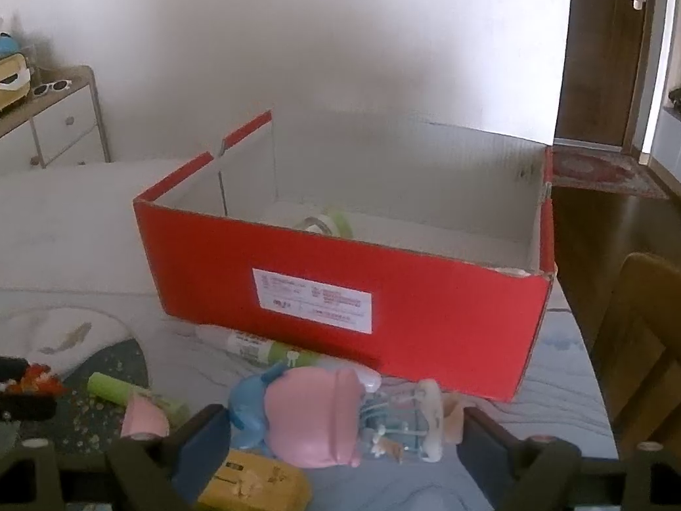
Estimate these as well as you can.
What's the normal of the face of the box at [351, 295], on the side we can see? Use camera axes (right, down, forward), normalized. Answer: (-0.36, 0.58, -0.73)
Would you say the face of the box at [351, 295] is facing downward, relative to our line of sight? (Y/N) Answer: Y
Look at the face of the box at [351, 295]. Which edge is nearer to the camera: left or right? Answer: Right.
